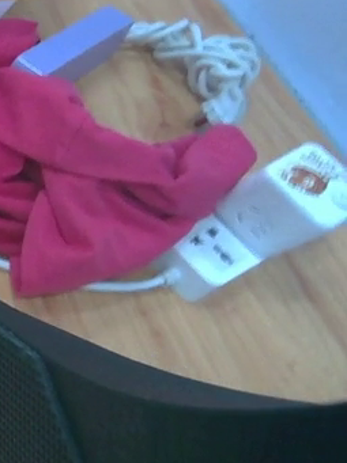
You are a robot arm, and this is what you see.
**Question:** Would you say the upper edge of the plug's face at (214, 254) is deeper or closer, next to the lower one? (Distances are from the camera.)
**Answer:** Deeper.

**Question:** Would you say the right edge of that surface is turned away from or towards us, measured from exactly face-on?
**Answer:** Away.

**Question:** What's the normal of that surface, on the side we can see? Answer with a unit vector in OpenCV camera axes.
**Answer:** (0.52, -0.52, -0.68)

